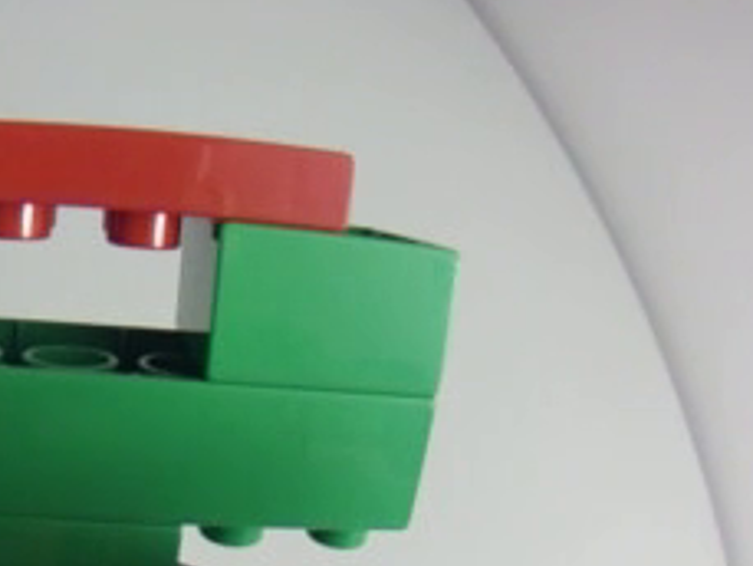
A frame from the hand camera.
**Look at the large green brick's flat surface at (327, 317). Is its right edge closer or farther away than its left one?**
farther away

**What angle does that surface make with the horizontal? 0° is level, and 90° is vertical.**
45 degrees

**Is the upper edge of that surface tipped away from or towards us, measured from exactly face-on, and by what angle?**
towards us by 14 degrees

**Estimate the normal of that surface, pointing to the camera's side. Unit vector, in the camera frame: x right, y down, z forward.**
x=0.36, y=0.19, z=-0.91

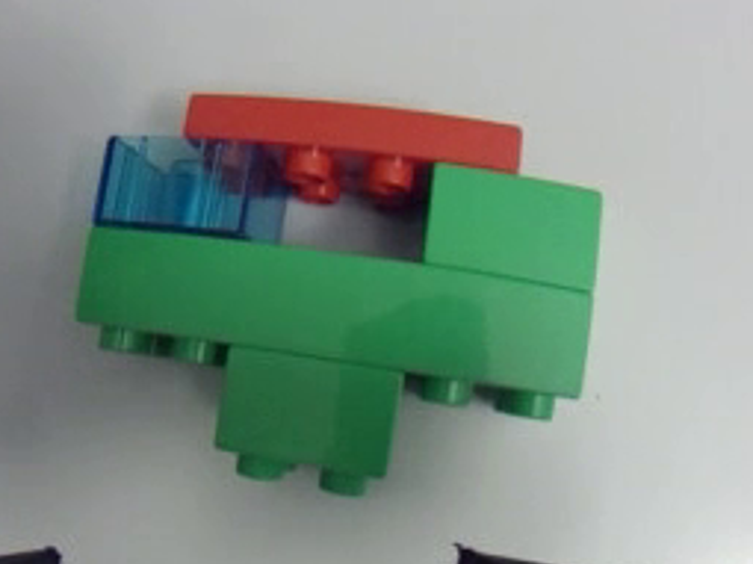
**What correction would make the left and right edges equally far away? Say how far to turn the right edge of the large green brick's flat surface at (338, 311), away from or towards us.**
turn it away from us by 6 degrees

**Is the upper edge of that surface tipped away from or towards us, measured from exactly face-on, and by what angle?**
away from us by 5 degrees

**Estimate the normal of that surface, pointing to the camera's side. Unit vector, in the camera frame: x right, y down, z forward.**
x=-0.05, y=-0.14, z=-0.99

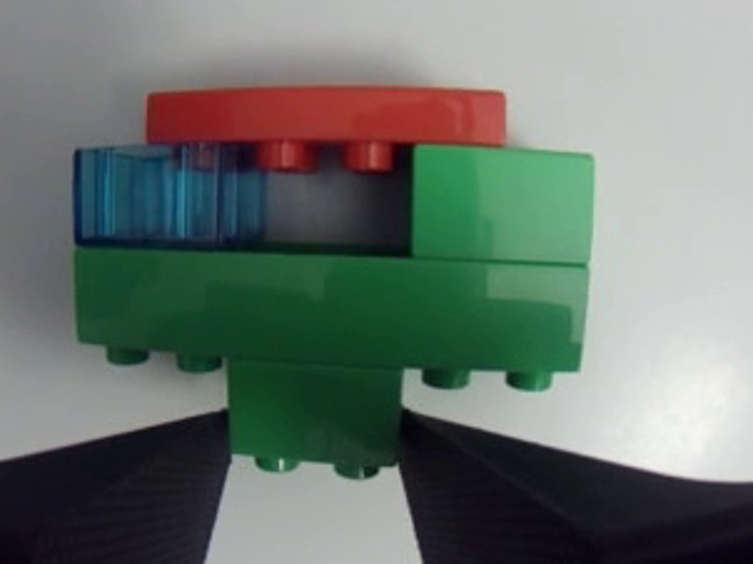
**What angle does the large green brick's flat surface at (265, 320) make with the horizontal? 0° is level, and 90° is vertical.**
2 degrees

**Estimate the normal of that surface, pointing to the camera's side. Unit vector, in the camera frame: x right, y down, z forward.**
x=-0.03, y=0.17, z=-0.98

